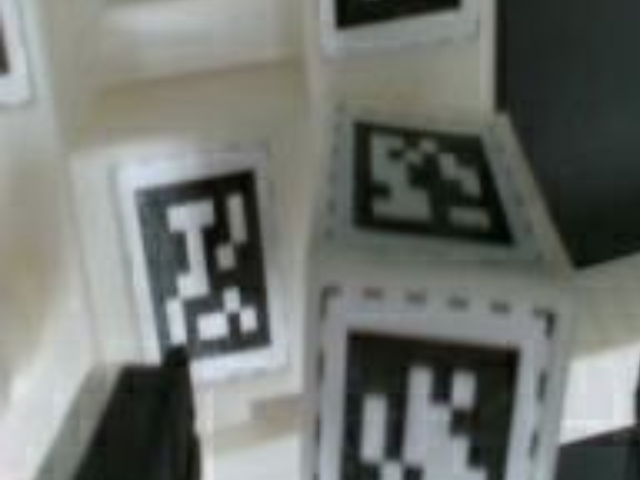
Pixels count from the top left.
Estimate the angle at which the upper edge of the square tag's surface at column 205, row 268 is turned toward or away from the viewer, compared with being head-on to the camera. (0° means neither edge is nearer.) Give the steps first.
Normal (right, down, forward): x=-0.04, y=0.47, z=-0.88
Result: 30° toward.
